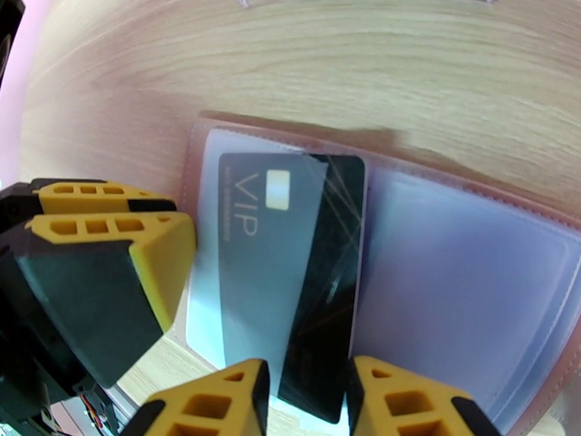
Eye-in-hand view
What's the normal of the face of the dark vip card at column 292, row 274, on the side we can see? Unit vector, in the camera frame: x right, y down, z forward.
x=-0.55, y=0.11, z=-0.83
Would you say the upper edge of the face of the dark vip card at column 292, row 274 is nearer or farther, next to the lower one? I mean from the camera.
Nearer.
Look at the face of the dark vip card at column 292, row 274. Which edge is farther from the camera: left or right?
Left.
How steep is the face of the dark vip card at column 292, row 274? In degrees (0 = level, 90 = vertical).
3°.
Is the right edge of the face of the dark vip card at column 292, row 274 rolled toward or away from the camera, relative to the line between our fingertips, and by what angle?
Toward by 31°.
